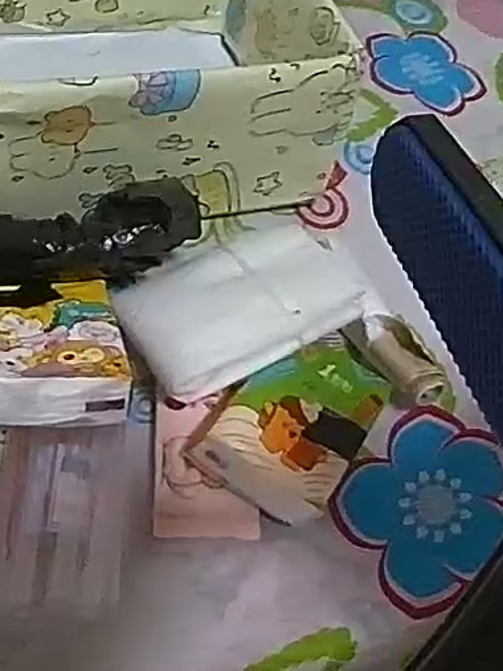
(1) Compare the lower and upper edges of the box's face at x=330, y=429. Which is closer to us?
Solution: The lower edge
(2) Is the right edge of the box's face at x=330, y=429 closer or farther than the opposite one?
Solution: Farther
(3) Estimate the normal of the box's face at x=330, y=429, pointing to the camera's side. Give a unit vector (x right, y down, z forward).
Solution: (0.44, -0.49, -0.75)
